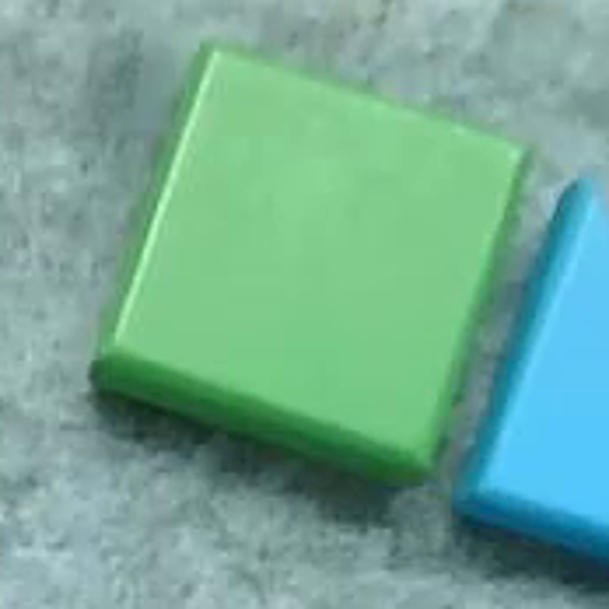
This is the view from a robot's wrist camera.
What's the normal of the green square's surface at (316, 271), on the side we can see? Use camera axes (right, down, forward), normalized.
(0.21, -0.40, -0.89)
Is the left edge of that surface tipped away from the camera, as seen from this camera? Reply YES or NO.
NO
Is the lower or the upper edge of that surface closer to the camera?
the lower edge
